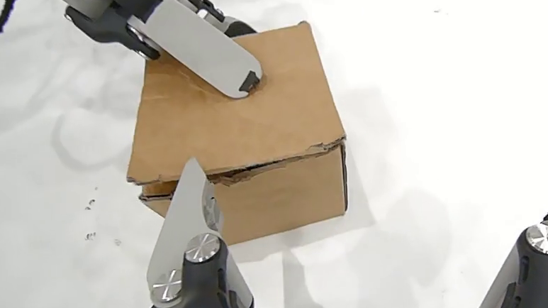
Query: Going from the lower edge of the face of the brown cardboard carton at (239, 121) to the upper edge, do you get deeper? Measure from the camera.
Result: Yes.
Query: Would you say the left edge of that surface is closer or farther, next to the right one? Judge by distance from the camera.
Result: Farther.
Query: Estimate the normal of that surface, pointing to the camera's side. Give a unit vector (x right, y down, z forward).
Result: [-0.22, -0.53, -0.82]
